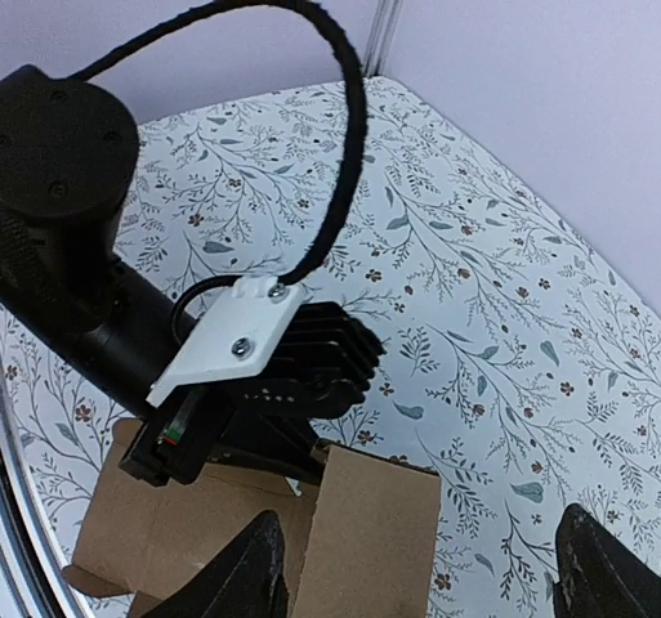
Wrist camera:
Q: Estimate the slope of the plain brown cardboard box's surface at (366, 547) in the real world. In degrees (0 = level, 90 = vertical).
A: 12 deg
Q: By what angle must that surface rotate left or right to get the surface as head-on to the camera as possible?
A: Turn it 22 deg left
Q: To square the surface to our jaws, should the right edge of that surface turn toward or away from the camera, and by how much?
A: Turn it 28 deg toward the camera
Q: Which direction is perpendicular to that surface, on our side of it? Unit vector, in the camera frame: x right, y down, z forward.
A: x=0.31, y=-0.51, z=-0.80
